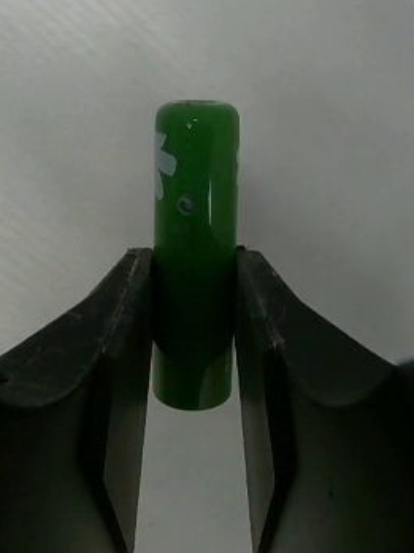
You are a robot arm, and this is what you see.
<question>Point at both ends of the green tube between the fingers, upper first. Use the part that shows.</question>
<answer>(201,101) and (189,409)</answer>
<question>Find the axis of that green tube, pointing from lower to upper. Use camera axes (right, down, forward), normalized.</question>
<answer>x=0.04, y=-0.95, z=-0.30</answer>
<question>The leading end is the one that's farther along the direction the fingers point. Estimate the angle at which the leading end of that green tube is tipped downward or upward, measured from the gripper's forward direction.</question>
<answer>49 degrees up</answer>
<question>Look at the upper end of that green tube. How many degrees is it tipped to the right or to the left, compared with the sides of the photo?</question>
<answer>2 degrees right</answer>
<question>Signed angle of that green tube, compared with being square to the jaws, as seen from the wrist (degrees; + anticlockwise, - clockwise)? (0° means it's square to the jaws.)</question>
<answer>-4</answer>
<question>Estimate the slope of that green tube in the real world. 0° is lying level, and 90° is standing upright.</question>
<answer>1 degree</answer>
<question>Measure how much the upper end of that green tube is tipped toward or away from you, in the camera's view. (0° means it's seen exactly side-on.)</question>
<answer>16 degrees toward</answer>
